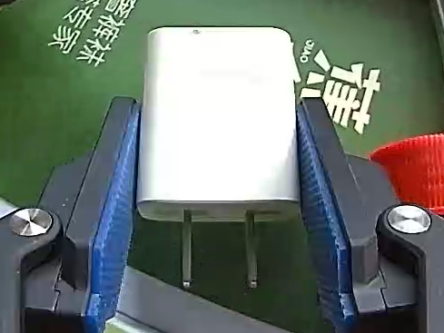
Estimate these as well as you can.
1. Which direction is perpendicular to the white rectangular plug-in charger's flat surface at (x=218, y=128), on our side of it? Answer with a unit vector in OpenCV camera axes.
(0.01, -0.22, -0.98)
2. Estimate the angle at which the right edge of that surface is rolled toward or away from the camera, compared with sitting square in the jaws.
1° toward
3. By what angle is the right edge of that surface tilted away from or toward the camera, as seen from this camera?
0°
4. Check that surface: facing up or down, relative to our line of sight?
Up
